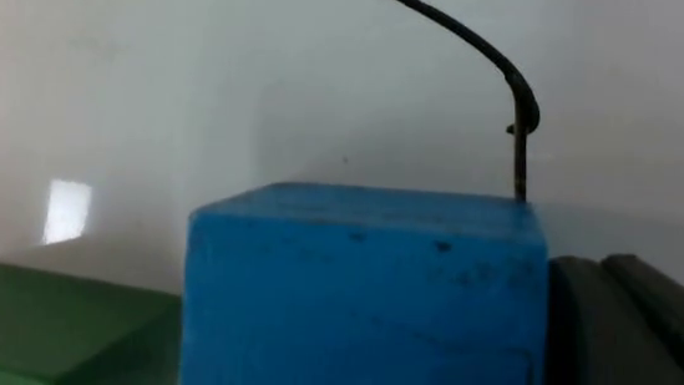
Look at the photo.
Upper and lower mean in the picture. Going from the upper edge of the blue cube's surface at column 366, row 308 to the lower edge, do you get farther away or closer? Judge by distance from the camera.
Farther away
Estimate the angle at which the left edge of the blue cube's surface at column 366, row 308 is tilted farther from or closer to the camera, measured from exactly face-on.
8 degrees farther from the camera
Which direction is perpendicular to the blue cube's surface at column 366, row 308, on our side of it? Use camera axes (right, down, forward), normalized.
[-0.16, 0.11, -0.98]
